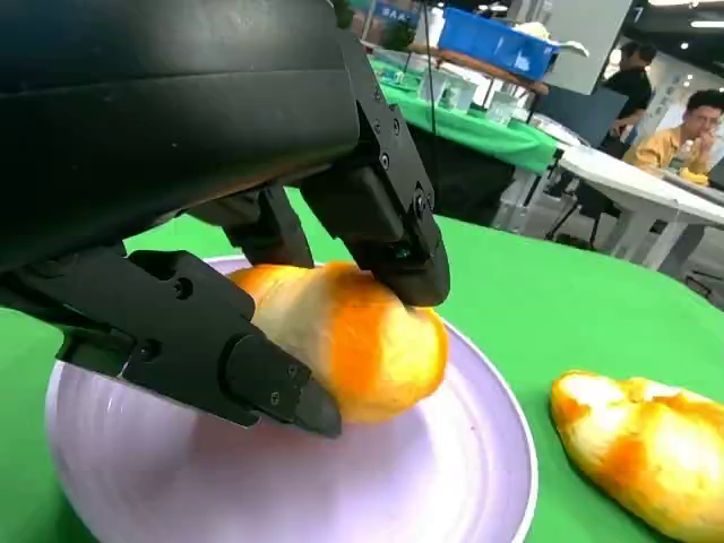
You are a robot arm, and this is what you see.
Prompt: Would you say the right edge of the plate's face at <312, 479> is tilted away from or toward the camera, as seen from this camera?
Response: Away from the camera

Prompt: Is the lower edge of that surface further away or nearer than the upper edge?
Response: Nearer

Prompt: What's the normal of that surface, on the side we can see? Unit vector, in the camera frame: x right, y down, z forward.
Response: (0.27, -0.86, -0.44)

